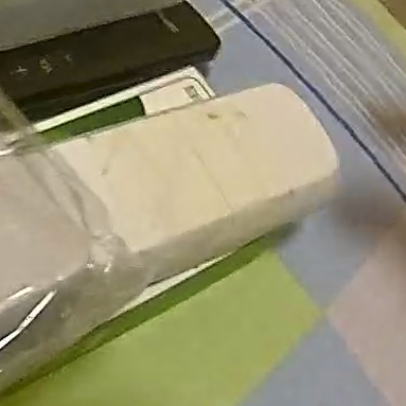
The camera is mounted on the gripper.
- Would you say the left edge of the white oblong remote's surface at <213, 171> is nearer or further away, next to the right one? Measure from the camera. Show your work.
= Normal (right, down, forward): [0.49, -0.50, -0.72]
Result: nearer
